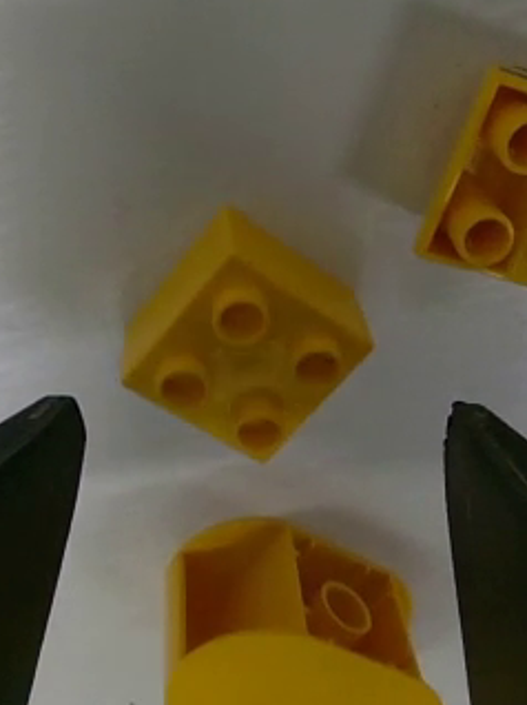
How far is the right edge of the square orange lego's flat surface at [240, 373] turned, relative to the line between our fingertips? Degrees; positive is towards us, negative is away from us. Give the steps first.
Normal (right, down, forward): (0.08, 0.51, -0.85)
Line between the fingertips: (1.00, 0.01, -0.03)
Result: -6

